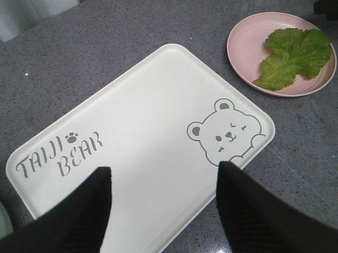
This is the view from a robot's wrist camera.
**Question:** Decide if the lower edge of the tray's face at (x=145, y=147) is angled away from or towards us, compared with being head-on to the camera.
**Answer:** Towards us.

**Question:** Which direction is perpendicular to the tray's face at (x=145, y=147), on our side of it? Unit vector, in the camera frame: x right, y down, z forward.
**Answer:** x=0.01, y=-0.40, z=-0.91

